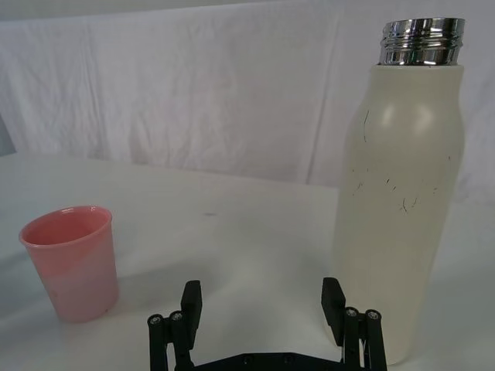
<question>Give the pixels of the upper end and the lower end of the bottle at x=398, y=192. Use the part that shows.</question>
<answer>x=420, y=18 and x=375, y=359</answer>
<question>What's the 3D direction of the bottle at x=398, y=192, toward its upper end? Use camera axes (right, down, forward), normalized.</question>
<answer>[-0.04, -0.95, -0.32]</answer>
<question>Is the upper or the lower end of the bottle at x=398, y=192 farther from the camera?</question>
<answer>lower</answer>
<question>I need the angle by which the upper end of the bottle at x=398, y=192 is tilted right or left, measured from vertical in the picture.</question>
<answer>right by 7 degrees</answer>
